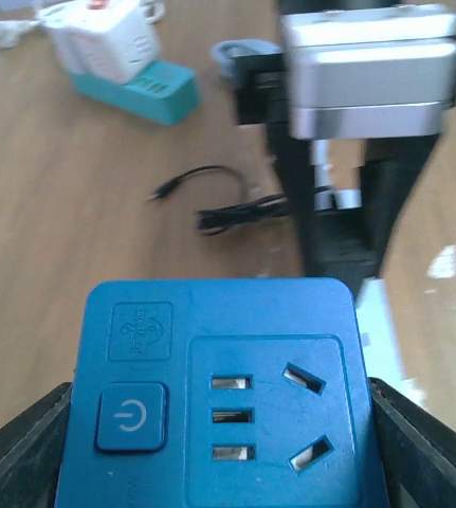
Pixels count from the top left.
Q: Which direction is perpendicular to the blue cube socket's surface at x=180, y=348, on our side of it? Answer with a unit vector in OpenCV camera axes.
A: (0.02, -0.49, -0.87)
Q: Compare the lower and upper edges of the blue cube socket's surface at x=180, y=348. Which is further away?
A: upper
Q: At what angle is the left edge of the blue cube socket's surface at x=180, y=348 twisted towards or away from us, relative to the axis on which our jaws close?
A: towards by 1 degree
